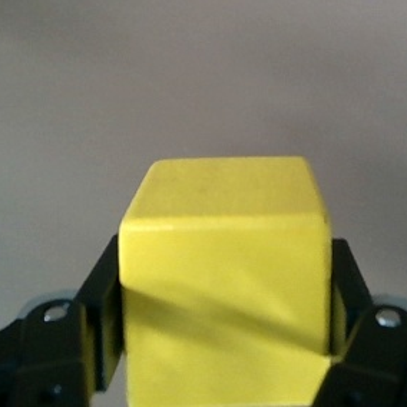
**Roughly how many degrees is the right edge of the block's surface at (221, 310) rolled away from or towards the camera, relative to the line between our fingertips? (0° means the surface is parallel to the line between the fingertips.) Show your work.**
Normal (right, down, forward): (-0.10, 0.37, -0.92)
Line between the fingertips: (0.99, 0.00, -0.11)
Result: 1 degree away

